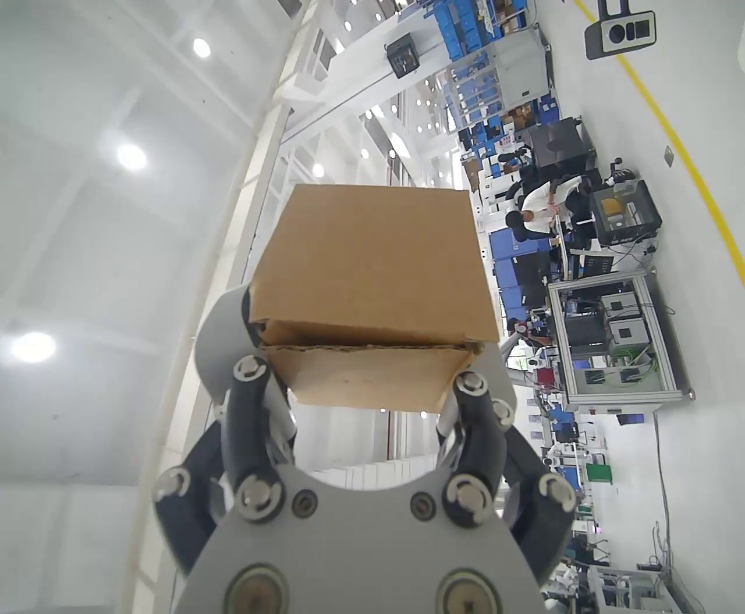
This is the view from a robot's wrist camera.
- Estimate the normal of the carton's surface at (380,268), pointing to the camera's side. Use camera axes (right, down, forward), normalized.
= [0.04, -0.58, -0.81]
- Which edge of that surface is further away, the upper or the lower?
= the upper edge
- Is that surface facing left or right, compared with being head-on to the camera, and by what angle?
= right by 5°
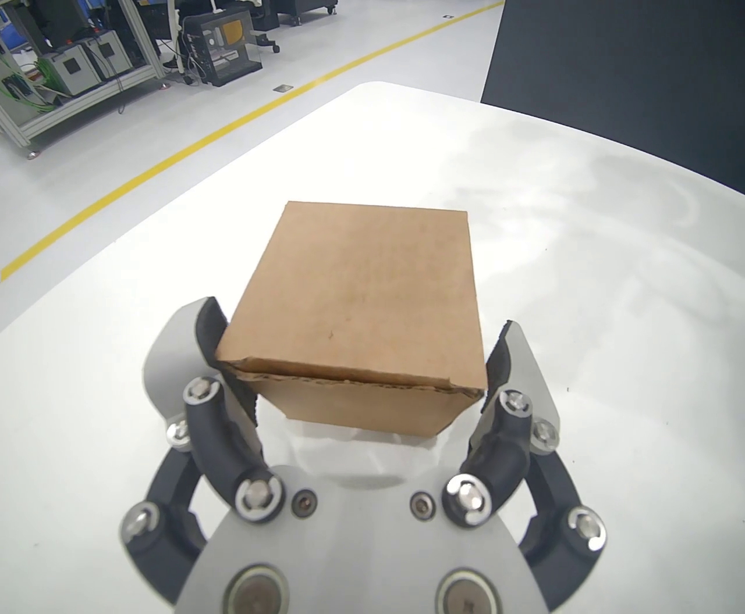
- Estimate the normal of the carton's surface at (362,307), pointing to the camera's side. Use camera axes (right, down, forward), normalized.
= [-0.04, -0.51, -0.86]
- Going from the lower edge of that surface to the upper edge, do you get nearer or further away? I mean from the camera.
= further away
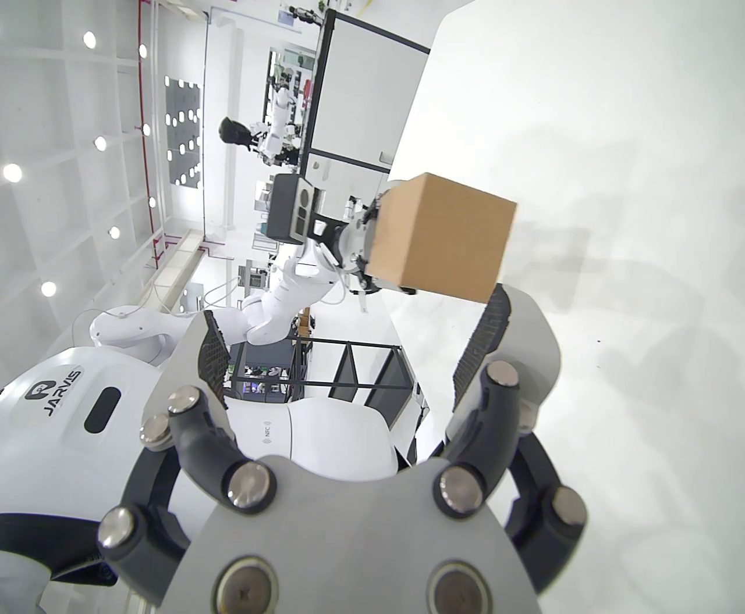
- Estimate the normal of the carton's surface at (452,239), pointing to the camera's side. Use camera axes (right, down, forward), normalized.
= [0.10, 0.25, -0.96]
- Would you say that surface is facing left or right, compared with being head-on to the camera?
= right
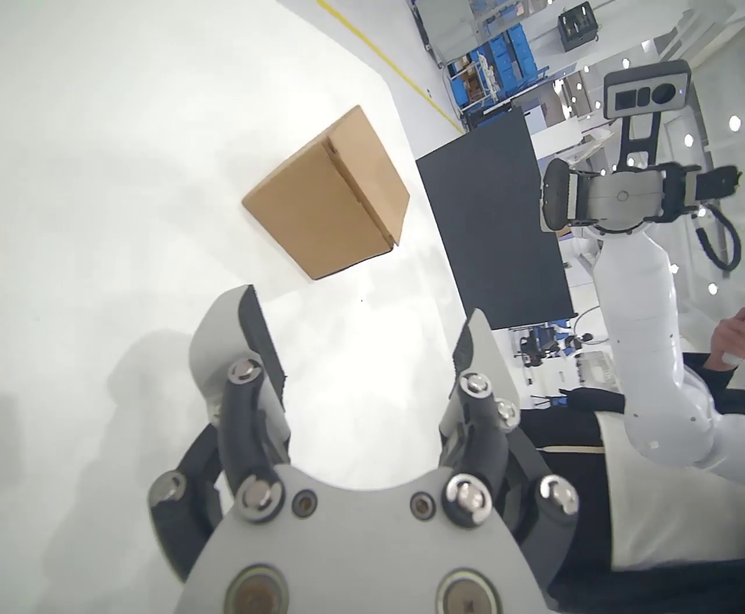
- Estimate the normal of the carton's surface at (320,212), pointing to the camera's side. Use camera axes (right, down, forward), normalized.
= [-0.21, 0.72, -0.66]
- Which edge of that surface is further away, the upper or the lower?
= the lower edge
